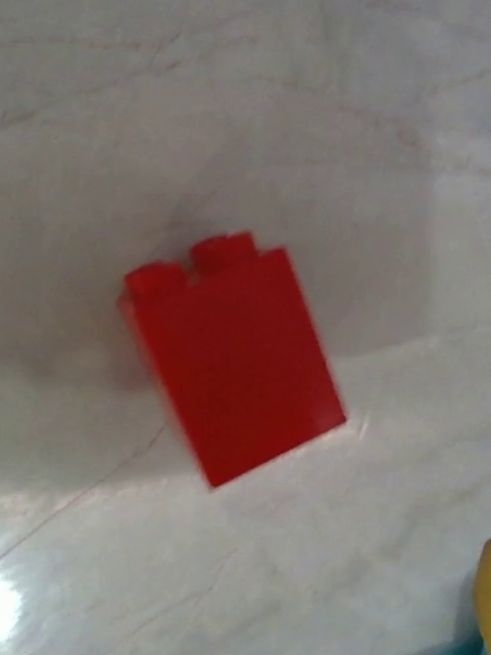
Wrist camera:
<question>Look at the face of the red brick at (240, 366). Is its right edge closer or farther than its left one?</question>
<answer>farther</answer>
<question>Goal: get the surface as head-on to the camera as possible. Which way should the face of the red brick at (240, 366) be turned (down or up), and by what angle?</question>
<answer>turn it 8 degrees up</answer>
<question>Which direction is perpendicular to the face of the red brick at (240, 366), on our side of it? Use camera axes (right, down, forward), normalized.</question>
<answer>x=0.27, y=0.07, z=-0.96</answer>
